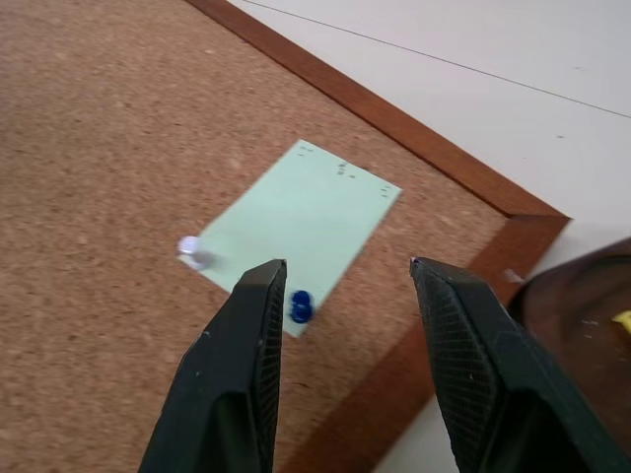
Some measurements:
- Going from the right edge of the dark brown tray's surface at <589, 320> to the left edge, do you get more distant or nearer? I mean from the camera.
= Nearer
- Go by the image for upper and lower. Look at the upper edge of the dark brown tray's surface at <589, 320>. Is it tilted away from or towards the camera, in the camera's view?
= Away
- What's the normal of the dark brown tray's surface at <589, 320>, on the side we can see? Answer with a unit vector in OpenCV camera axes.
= [0.08, -0.56, -0.83]
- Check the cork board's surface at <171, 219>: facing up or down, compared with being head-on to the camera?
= Up
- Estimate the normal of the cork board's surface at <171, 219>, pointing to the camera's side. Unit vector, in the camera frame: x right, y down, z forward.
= [0.07, -0.56, -0.83]
